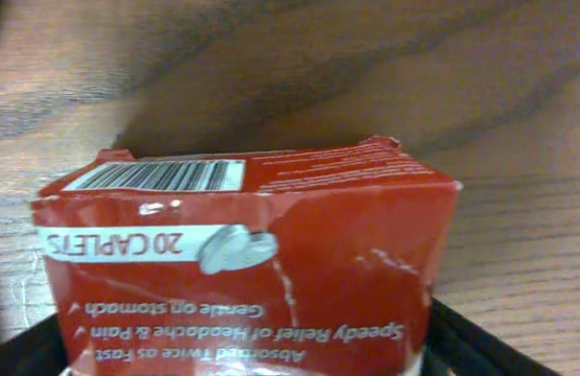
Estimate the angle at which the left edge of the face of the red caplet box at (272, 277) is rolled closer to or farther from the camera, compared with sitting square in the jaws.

closer to the camera by 1°

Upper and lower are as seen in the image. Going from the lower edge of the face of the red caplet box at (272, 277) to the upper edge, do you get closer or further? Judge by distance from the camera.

closer

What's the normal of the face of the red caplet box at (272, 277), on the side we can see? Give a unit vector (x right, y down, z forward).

x=0.10, y=0.24, z=-0.96

